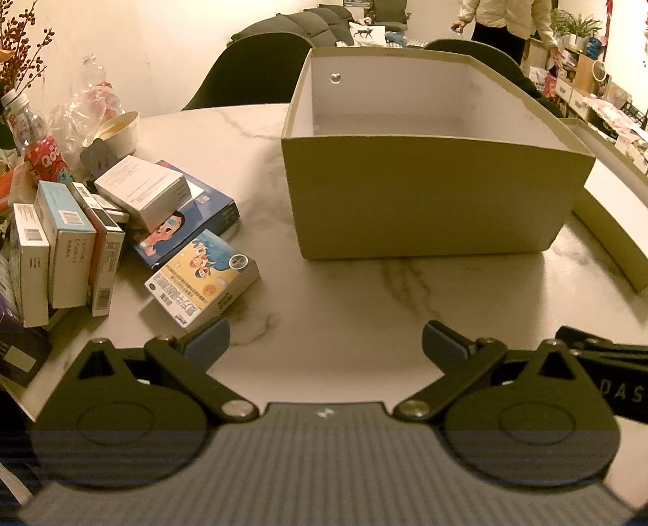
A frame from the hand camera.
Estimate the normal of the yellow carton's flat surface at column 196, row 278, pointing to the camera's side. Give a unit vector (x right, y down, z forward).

(-0.04, -0.62, -0.78)

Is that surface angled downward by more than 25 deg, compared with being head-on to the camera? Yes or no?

No.

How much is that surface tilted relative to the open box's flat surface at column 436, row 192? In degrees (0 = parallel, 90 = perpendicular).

89 deg.

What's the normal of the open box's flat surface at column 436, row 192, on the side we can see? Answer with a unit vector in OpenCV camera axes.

(-0.01, 0.79, -0.61)

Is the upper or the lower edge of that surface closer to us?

Upper.

